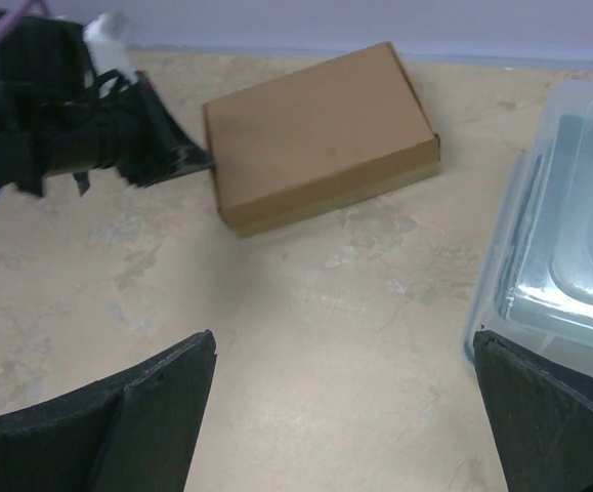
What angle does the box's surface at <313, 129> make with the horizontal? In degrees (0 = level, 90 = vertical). 1°
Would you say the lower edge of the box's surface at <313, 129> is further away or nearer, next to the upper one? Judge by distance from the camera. Nearer
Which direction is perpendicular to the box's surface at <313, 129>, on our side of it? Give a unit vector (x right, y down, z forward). (-0.28, -0.47, -0.84)
